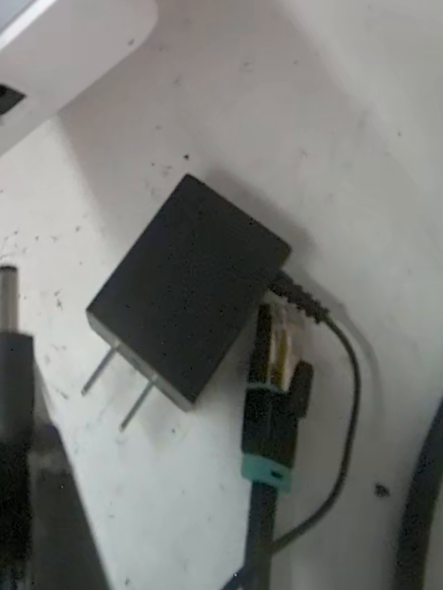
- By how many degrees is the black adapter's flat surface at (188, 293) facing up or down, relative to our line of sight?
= up by 12°
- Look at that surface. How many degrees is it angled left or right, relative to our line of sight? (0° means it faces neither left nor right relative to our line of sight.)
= right by 4°
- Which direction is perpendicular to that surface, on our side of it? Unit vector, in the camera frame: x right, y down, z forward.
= (0.12, -0.20, -0.97)
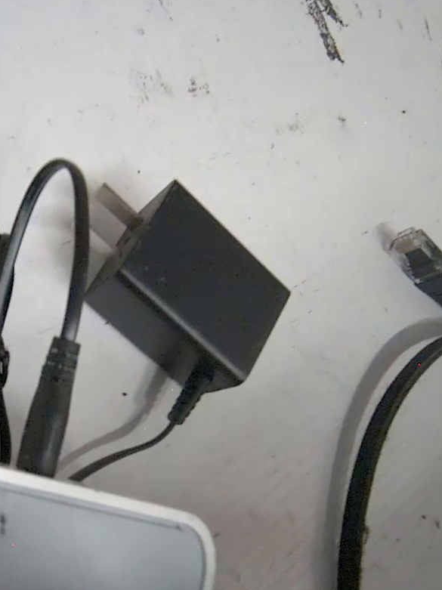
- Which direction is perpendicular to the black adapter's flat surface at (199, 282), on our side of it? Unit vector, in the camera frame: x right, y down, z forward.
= (0.65, -0.30, -0.70)
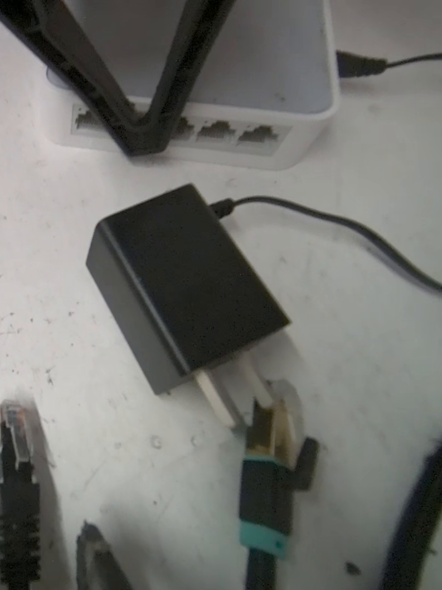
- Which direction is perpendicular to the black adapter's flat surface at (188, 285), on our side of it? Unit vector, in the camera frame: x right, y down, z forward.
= (0.39, -0.41, -0.82)
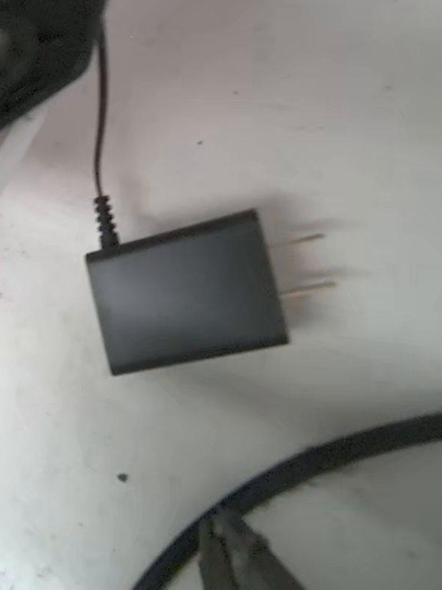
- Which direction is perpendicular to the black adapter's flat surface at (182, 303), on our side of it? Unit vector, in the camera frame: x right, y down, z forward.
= (-0.01, 0.00, -1.00)
